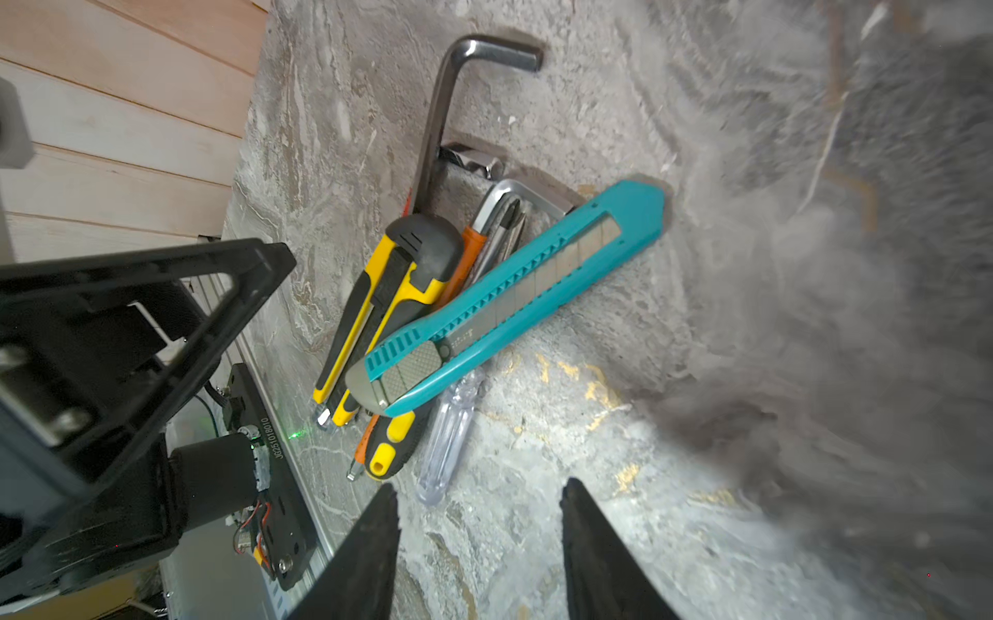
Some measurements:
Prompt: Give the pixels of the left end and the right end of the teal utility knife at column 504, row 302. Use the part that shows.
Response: column 357, row 404 and column 663, row 192

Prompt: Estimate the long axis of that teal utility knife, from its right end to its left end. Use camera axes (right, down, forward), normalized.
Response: [-0.80, 0.52, 0.29]

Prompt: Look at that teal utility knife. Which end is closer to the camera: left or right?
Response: the right end

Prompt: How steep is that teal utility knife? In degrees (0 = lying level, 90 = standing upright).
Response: 13°

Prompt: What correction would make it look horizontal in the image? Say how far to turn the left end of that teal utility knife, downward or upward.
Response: turn it upward by 35°

